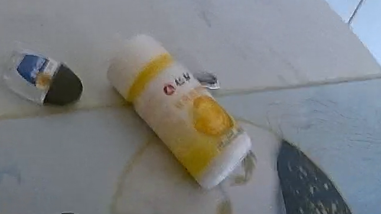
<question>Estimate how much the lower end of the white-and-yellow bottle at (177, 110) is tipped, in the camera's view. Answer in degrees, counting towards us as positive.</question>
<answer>15</answer>
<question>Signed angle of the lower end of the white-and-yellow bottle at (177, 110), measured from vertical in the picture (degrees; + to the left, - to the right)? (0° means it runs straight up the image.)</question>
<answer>-40</answer>
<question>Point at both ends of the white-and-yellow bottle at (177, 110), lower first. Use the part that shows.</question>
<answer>(230, 176) and (121, 46)</answer>
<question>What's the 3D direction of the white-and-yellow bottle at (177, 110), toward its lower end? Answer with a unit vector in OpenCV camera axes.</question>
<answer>[0.65, 0.72, -0.24]</answer>
